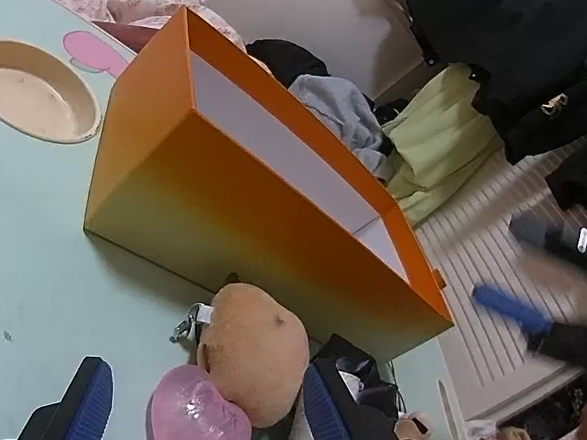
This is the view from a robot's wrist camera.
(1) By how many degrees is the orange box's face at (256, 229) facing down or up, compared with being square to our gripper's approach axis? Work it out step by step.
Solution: Normal (right, down, forward): x=0.17, y=0.68, z=-0.72
Fingers: x=-0.21, y=-0.18, z=0.96
Result: Down by 32°.
